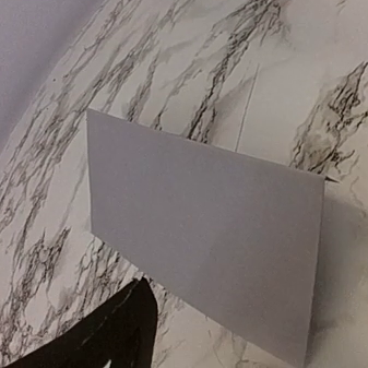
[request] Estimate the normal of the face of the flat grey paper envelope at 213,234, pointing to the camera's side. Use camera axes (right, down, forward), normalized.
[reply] (-0.78, 0.22, -0.59)
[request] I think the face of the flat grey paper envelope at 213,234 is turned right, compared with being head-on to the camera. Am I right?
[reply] no
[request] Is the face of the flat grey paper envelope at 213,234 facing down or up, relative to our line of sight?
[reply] down
